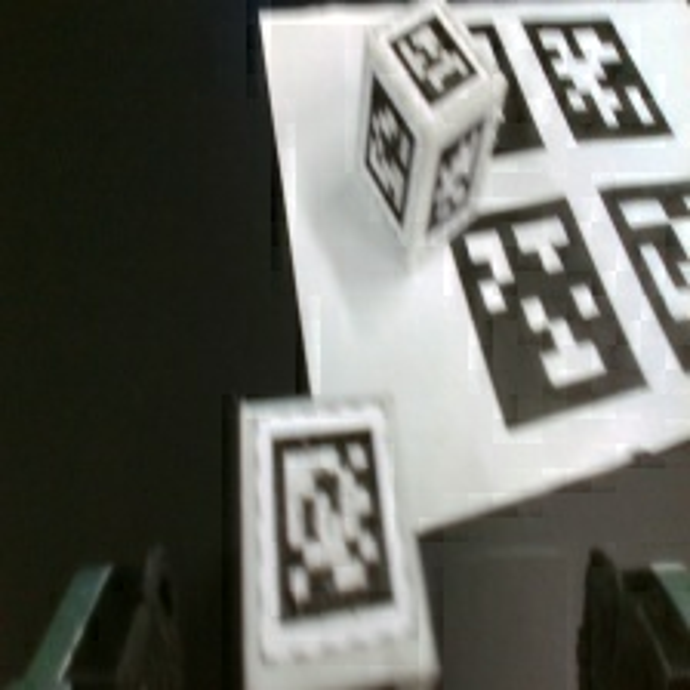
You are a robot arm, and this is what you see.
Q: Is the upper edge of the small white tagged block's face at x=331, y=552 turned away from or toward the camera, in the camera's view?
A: Away
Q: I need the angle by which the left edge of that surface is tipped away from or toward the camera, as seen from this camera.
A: Toward by 5°
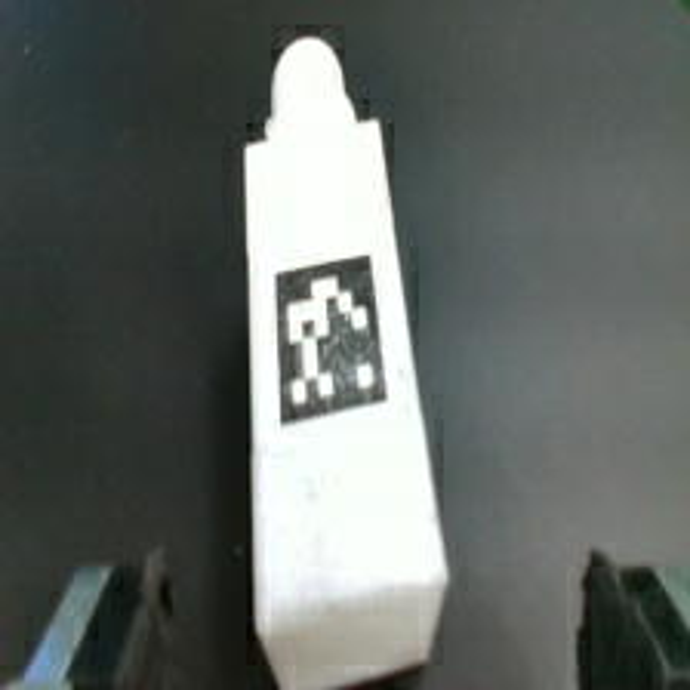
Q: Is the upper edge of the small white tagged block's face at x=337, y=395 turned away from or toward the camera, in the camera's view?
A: Away
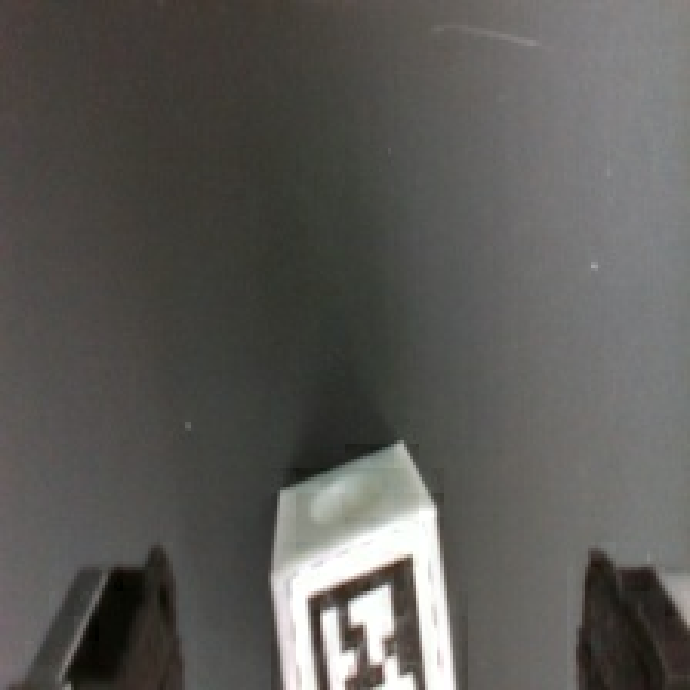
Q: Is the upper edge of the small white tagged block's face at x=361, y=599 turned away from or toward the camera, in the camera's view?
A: Toward
